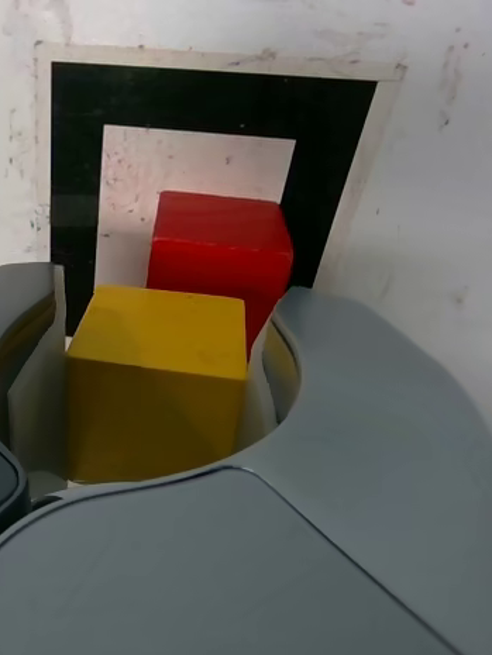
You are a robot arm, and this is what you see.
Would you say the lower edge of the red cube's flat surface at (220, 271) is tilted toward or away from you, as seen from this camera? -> Away.
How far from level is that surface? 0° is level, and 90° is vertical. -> 5 degrees.
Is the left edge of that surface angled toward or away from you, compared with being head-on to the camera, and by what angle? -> Toward by 3 degrees.
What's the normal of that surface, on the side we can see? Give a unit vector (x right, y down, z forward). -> (0.07, 0.46, -0.88)
